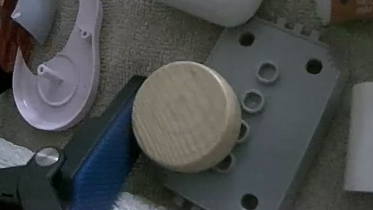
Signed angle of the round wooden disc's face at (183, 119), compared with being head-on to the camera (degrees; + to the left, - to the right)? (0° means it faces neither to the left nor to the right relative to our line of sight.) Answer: 23
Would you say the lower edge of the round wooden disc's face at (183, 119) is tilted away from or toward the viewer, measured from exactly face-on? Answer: toward the viewer
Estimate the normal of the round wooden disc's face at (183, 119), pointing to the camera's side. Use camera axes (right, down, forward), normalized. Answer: x=-0.37, y=-0.20, z=-0.91
